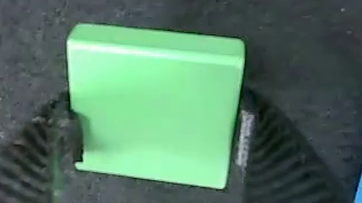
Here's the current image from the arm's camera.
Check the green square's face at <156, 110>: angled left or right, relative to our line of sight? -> Left
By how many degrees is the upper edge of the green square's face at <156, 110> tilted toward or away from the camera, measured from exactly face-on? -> 36° toward the camera
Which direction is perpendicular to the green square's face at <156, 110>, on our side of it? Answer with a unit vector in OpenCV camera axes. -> (-0.16, 0.57, -0.81)
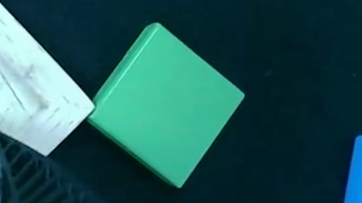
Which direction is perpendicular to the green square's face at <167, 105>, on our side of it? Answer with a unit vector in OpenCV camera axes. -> (0.46, 0.05, -0.89)
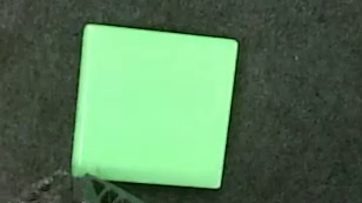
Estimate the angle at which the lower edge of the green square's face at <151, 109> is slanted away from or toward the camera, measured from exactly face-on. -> 5° away from the camera
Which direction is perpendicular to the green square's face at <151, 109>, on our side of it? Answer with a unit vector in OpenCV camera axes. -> (0.21, 0.08, -0.97)
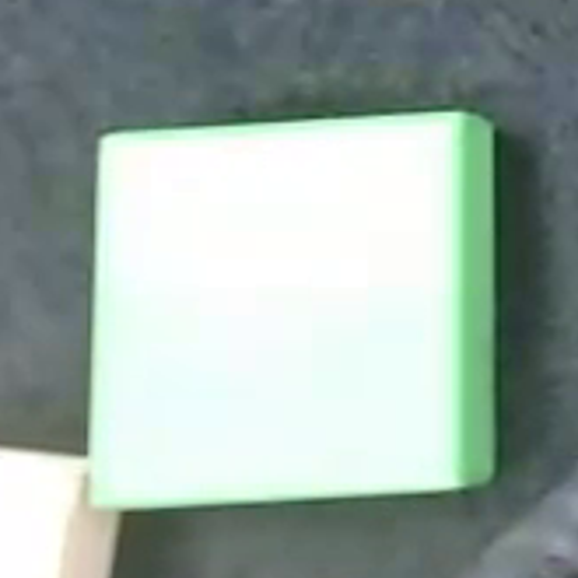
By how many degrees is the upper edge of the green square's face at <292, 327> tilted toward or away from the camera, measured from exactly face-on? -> 1° away from the camera
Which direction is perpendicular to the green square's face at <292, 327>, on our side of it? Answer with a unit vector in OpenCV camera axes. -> (-0.46, -0.04, -0.89)
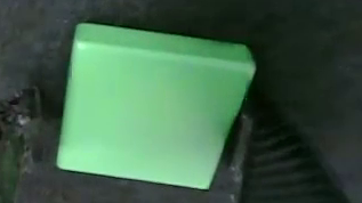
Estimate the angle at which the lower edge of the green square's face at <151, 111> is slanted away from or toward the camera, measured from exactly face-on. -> 39° away from the camera
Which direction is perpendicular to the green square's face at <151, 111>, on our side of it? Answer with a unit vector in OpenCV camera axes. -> (0.09, 0.62, -0.78)
